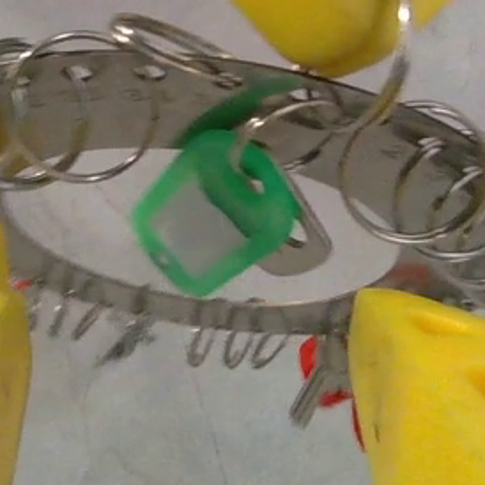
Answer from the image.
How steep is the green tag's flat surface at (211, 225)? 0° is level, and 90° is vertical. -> 72°
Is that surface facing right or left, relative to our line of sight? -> Left
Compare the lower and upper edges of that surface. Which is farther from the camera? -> Lower
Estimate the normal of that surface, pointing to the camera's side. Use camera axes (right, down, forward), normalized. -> x=-0.27, y=0.60, z=-0.75
